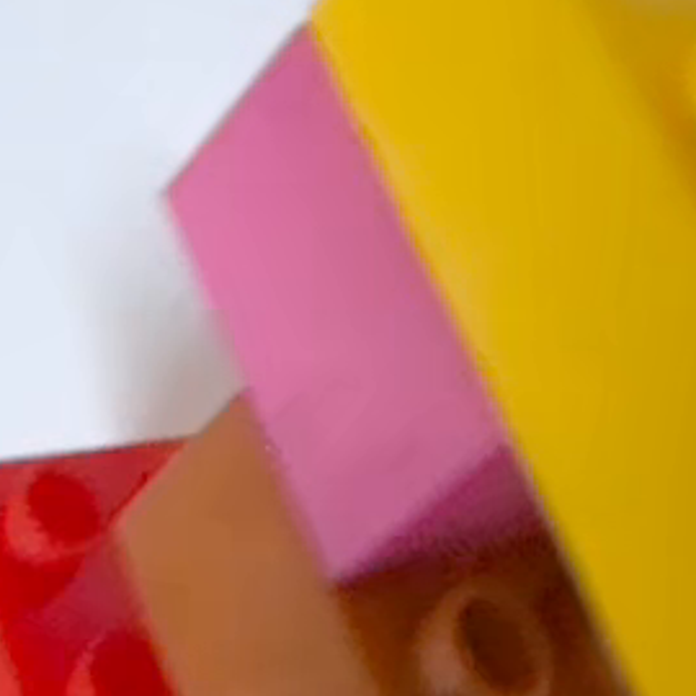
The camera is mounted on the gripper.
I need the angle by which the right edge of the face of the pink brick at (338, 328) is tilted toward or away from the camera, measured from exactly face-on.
41 degrees toward

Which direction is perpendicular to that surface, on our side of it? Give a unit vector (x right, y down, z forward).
[-0.65, 0.11, -0.75]

